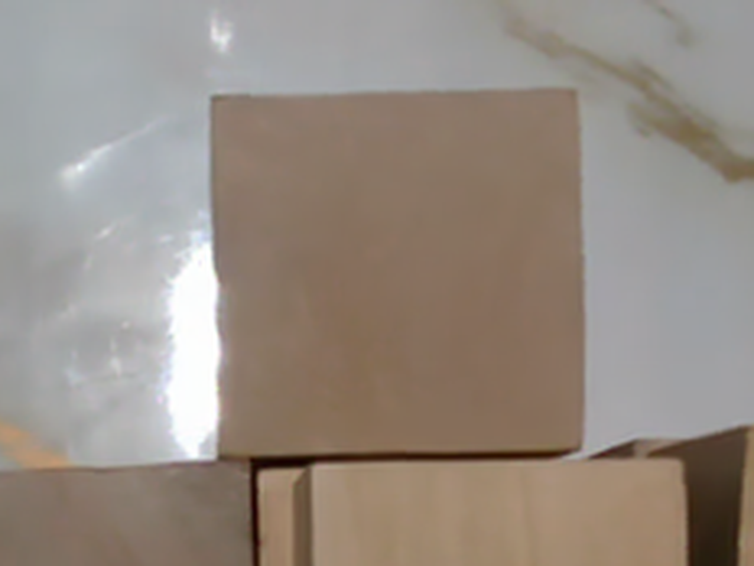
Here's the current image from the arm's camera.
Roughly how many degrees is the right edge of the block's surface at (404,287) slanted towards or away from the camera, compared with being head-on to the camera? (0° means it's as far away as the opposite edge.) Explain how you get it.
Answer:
Normal (right, down, forward): x=0.12, y=-0.17, z=-0.98
Result: away by 8°
